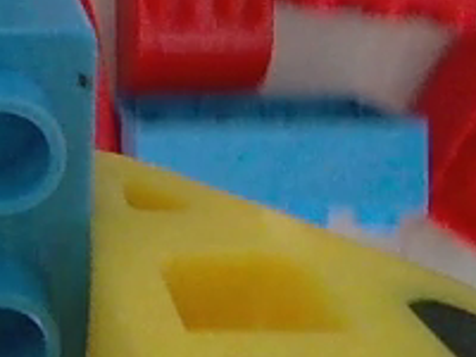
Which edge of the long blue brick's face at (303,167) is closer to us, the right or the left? left
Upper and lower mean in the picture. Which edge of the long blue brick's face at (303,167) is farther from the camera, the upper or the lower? lower
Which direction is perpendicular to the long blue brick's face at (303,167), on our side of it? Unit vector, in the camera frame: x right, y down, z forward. (0.35, 0.26, -0.90)
